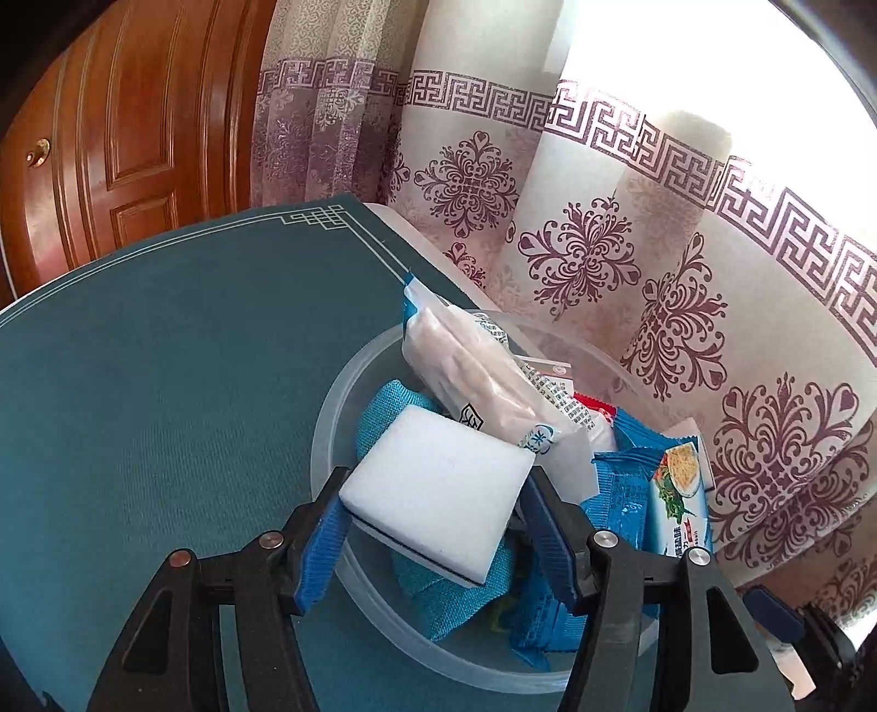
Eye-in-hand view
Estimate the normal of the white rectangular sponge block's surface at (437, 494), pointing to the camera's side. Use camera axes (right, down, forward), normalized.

[0.03, -0.67, -0.74]

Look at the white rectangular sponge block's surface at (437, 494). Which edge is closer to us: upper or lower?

lower

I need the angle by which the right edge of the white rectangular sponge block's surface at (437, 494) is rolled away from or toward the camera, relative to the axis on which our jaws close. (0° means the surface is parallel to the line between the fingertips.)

1 deg away

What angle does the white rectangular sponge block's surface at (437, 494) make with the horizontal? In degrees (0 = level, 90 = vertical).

12 deg

